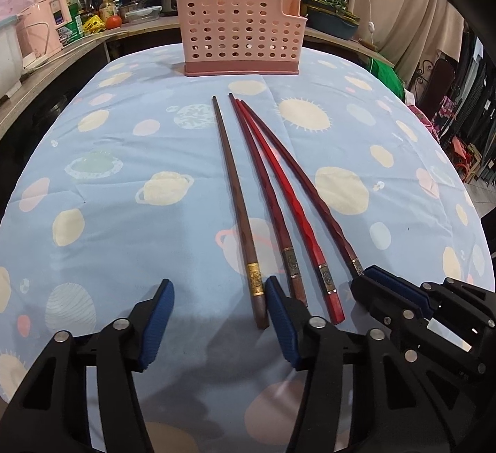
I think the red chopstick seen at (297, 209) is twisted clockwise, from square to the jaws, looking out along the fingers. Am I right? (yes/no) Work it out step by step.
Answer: Ends: upper (238, 102); lower (339, 323)
Axis, lower to upper (right, down, forward): (-0.28, -0.86, 0.42)
Fingers: (-0.15, -0.27, 0.95)
Result: no
